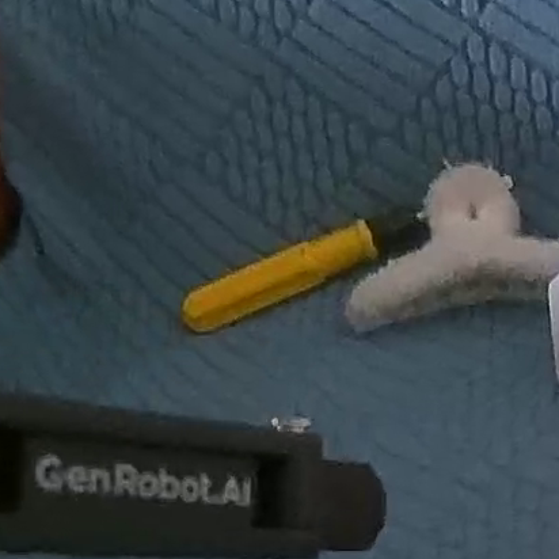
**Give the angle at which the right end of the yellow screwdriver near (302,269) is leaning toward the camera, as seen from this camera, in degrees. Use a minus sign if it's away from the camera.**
6

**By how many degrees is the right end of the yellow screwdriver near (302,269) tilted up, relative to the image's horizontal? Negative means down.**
23

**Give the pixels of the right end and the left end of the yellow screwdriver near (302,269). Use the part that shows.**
(426,219) and (180,321)

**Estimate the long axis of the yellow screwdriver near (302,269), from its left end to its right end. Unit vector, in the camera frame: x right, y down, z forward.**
(0.92, -0.38, -0.13)

